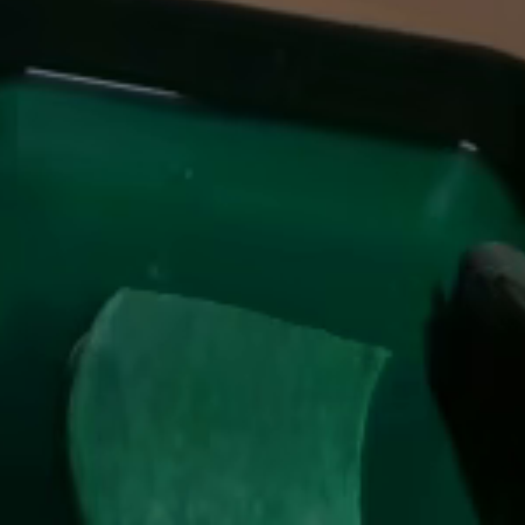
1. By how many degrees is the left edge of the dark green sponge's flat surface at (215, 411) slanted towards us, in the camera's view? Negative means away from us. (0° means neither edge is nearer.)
15
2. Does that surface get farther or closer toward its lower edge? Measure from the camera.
Closer
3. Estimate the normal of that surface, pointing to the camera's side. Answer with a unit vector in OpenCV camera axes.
x=0.26, y=-0.48, z=-0.84
